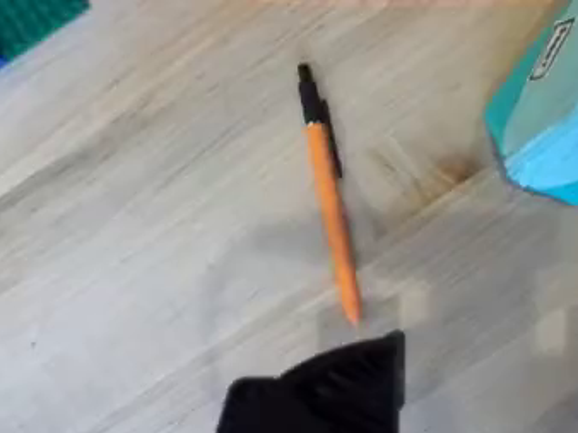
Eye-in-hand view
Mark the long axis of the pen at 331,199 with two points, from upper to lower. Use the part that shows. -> 306,63 and 353,324
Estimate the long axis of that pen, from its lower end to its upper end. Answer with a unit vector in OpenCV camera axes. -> (-0.17, -0.98, 0.11)
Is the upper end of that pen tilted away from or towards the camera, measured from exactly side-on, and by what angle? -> Away by 8 degrees
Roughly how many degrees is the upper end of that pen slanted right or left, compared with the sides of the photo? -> Left by 10 degrees
